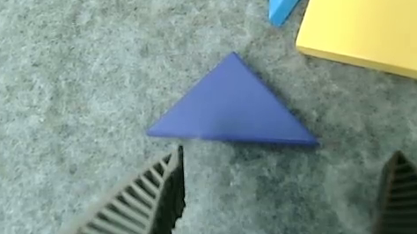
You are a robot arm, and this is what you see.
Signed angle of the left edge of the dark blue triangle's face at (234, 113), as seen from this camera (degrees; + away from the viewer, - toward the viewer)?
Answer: 17
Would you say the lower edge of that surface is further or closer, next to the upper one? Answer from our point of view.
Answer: closer
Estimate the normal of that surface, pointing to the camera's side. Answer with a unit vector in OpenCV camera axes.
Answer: [-0.36, -0.16, -0.92]
